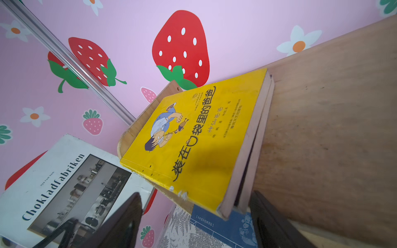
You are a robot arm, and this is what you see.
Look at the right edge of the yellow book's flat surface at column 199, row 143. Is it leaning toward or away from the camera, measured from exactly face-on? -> toward the camera
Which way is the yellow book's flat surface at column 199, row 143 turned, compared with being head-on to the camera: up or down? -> up
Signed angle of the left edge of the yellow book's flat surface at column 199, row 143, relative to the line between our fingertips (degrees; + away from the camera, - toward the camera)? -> 35
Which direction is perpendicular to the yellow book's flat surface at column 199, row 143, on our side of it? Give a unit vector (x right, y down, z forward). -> (-0.56, -0.64, -0.52)
